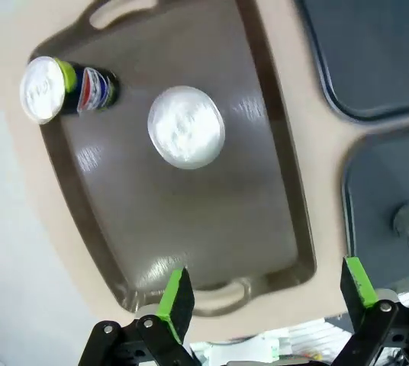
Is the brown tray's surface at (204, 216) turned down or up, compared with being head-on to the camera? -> Down
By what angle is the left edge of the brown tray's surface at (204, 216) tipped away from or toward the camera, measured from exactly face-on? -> 6 deg away
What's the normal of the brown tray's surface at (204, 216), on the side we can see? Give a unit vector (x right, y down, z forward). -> (-0.10, 0.31, -0.95)
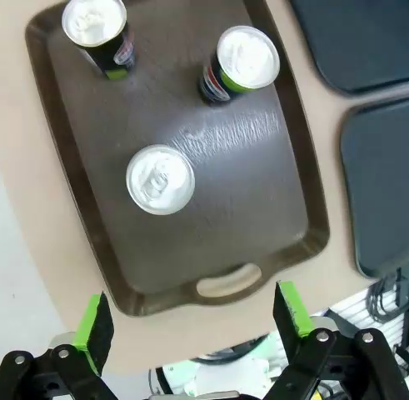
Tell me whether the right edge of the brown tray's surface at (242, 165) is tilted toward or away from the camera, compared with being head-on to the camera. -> Away
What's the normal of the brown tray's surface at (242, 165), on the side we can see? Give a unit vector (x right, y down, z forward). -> (0.17, 0.18, -0.97)
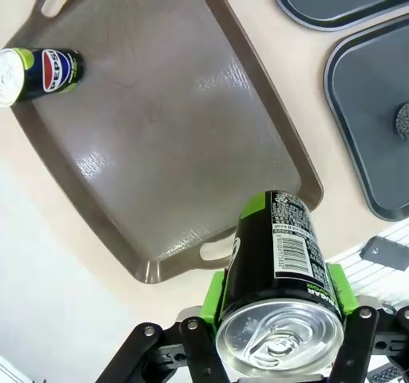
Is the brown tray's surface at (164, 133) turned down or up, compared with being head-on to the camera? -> Down
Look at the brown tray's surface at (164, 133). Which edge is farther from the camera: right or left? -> Left
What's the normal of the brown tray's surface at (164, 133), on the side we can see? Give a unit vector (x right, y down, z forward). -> (-0.08, 0.43, -0.90)
